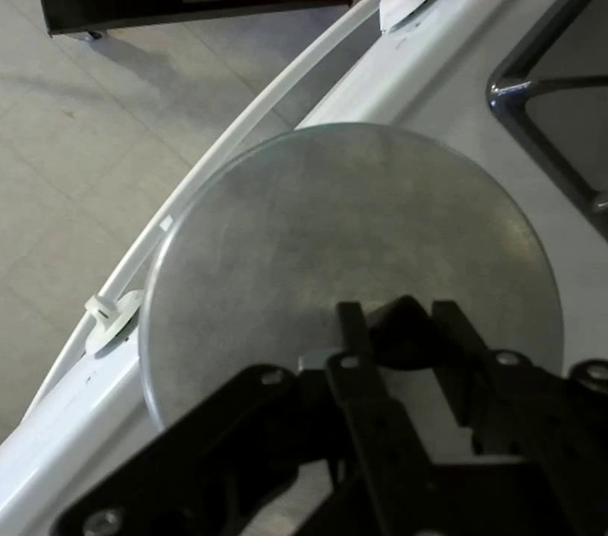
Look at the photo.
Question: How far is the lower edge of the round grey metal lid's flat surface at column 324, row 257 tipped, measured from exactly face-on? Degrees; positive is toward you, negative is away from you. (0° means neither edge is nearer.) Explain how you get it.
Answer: Normal (right, down, forward): [0.15, -0.11, -0.98]
Result: 8

